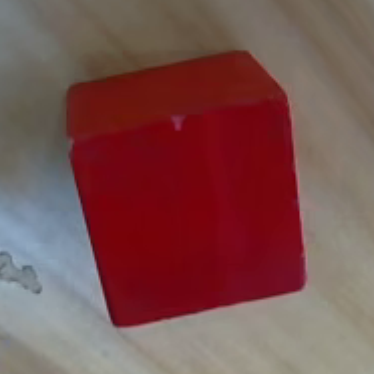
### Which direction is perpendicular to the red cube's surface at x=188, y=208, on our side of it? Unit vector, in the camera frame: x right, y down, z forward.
(0.14, 0.33, -0.93)

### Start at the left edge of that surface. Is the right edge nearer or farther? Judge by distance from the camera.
Farther.

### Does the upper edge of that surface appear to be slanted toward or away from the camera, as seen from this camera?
Toward.

